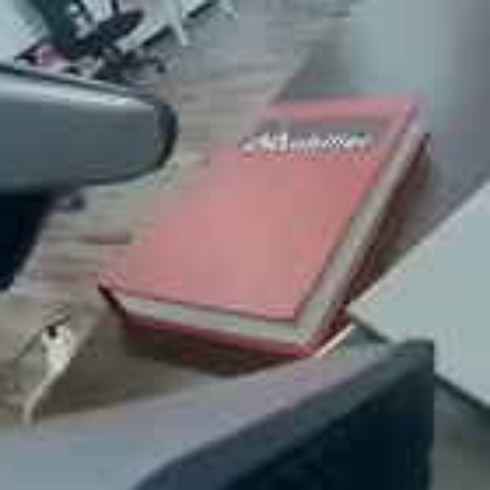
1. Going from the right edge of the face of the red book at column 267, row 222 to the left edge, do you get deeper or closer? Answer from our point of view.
deeper
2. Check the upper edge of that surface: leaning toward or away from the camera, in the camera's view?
away
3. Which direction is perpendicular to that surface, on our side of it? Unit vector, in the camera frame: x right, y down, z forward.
[-0.40, -0.73, -0.56]
